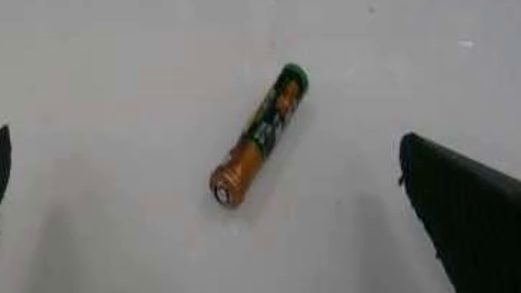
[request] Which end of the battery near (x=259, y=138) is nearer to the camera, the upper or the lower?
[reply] The lower end.
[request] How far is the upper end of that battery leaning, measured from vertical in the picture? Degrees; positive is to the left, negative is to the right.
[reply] -32
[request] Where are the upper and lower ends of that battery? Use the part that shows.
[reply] (x=301, y=70) and (x=219, y=203)
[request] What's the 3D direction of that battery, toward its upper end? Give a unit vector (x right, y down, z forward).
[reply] x=0.49, y=-0.62, z=0.61
